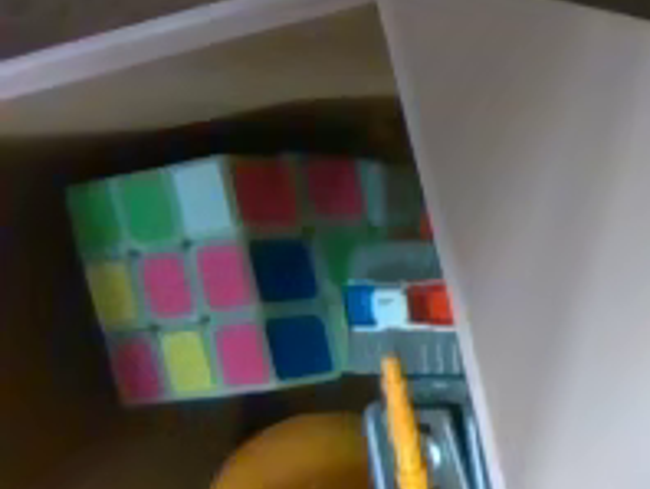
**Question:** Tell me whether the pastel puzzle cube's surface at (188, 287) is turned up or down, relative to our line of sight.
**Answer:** down

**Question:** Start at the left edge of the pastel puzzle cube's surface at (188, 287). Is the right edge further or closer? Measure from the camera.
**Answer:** closer

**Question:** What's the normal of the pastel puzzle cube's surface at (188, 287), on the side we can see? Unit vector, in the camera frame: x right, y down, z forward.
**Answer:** (-0.76, 0.11, -0.64)

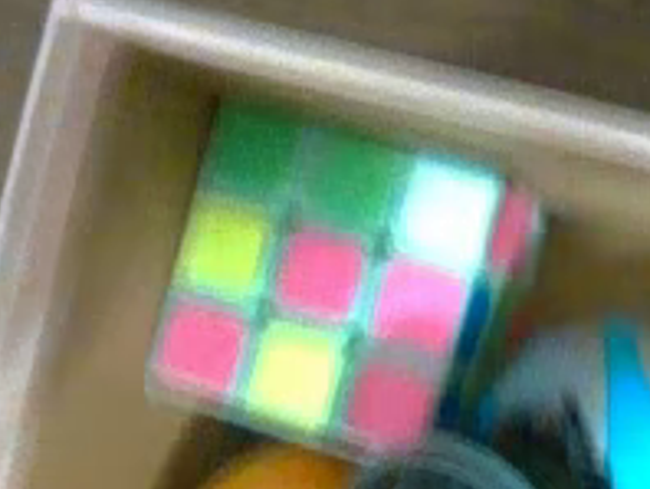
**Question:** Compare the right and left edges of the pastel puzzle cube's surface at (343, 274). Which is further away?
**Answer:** the left edge

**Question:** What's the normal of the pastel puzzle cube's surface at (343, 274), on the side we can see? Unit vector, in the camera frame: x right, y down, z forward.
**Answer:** (-0.33, -0.09, -0.94)

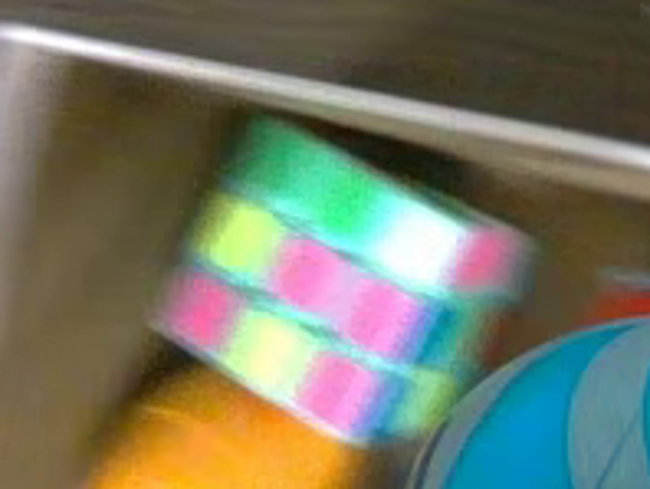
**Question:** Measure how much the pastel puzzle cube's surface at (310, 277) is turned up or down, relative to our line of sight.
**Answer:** up by 2°

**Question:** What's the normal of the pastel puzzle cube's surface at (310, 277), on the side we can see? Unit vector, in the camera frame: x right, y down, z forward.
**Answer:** (-0.48, -0.06, -0.87)

